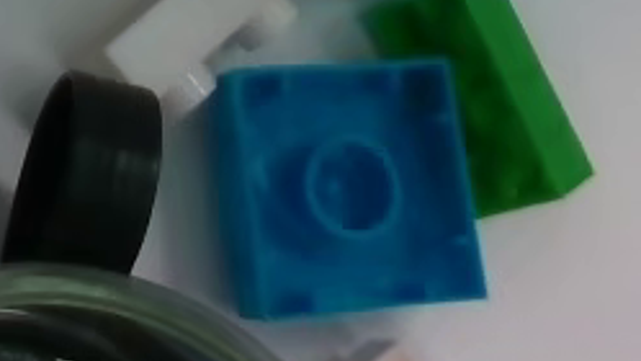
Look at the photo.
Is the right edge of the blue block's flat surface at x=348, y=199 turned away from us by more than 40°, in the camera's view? No
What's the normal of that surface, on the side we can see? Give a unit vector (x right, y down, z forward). (0.34, -0.02, -0.94)
